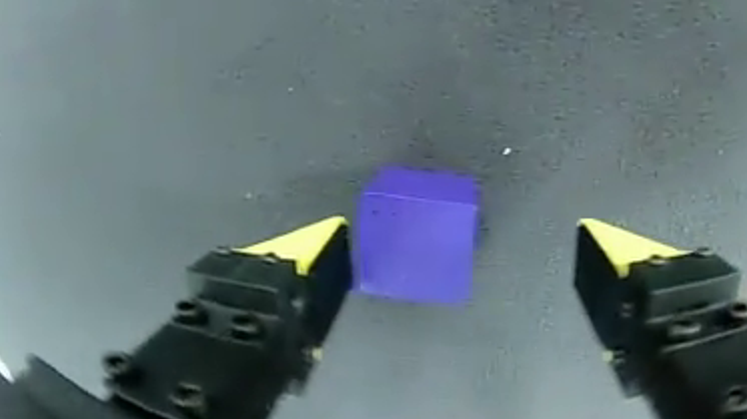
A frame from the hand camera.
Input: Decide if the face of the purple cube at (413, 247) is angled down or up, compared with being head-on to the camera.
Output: Down.
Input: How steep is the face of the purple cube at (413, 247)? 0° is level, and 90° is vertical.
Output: 1°.
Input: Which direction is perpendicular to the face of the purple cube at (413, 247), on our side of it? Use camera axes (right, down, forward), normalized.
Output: (-0.20, 0.31, -0.93)
